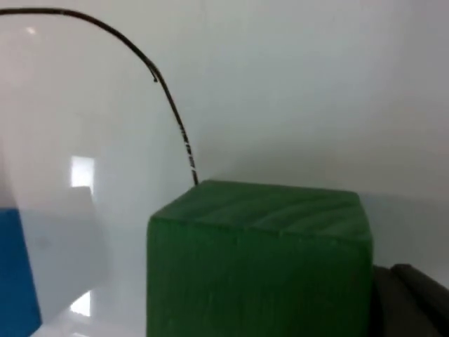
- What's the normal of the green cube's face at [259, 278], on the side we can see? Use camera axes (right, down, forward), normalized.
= (-0.26, 0.01, -0.97)
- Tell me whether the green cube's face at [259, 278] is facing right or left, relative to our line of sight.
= Left
